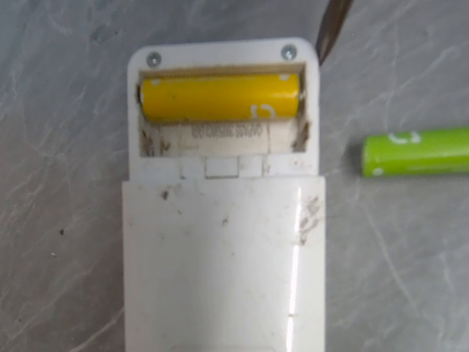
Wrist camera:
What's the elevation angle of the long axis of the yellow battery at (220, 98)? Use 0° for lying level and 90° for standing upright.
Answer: 16 deg
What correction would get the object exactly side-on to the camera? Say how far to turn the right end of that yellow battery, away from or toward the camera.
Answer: turn it 6 deg away from the camera
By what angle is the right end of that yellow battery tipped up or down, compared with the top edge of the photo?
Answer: 2 deg up
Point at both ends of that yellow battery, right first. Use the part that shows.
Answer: (299, 96) and (140, 101)
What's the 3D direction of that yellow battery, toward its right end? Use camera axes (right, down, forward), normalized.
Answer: [1.00, 0.00, -0.06]
